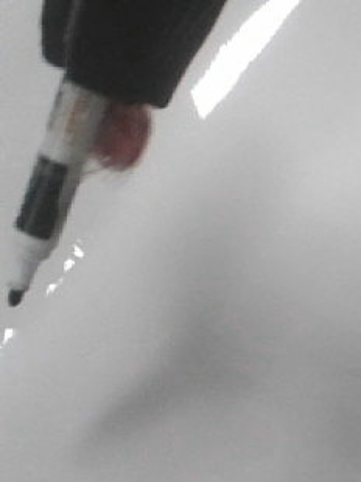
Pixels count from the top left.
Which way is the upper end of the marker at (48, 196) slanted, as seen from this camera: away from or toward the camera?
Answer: Toward.
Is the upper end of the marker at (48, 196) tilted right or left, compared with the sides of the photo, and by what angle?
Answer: 18° right.
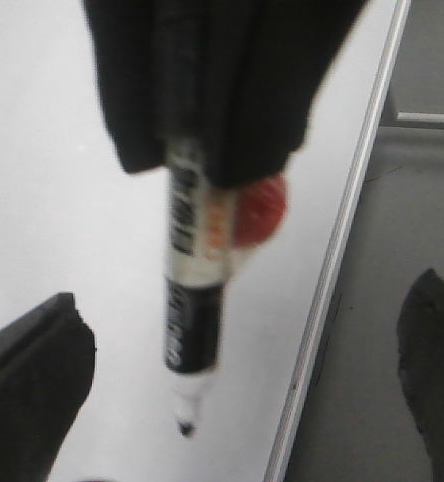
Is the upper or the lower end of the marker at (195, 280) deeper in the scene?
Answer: Lower.
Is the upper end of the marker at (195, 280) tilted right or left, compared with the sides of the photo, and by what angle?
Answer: 2° right.
